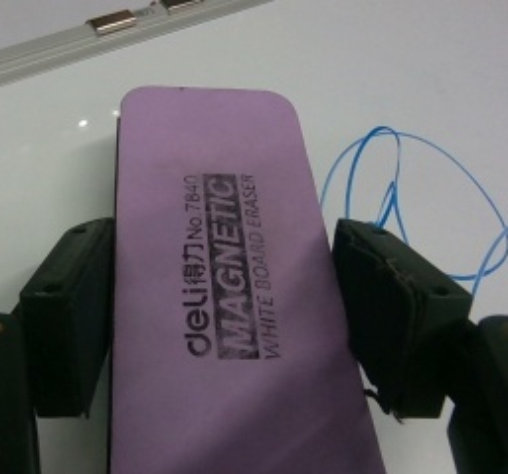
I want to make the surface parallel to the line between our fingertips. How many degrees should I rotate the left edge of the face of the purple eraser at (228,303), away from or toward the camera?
turn it 5° away from the camera
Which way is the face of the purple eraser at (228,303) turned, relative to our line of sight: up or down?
up
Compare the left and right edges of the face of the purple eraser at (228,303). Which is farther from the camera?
the right edge
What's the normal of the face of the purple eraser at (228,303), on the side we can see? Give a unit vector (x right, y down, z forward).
(0.22, -0.48, -0.85)
